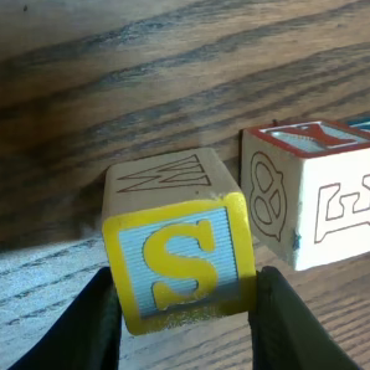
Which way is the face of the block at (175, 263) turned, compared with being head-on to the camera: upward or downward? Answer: down
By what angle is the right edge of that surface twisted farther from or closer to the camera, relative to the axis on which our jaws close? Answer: farther by 6°
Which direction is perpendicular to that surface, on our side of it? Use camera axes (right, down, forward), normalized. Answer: (0.12, 0.28, -0.95)
